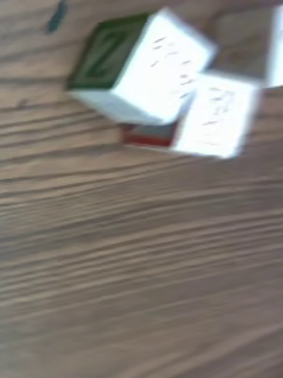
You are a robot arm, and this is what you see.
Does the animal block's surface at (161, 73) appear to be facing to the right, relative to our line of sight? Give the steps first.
Normal (right, down, forward): [0.66, 0.21, -0.72]
Result: Yes.
